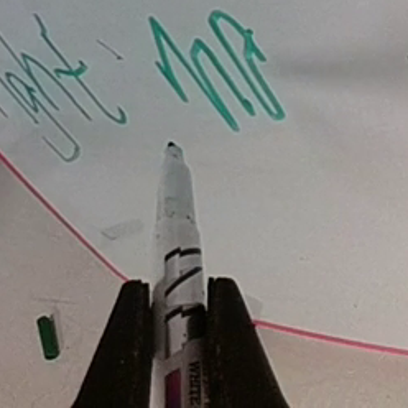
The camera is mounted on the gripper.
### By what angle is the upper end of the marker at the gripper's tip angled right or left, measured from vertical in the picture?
left by 3°

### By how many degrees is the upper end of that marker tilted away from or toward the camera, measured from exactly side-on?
away by 58°

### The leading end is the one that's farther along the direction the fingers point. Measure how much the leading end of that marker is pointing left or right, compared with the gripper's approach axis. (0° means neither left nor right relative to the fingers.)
left by 2°

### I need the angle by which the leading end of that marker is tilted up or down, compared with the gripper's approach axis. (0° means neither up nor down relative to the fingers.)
down by 17°

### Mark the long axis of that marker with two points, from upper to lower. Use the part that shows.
[173, 143] and [186, 407]

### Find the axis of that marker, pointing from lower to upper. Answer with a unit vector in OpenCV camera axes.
x=-0.07, y=-0.48, z=0.87

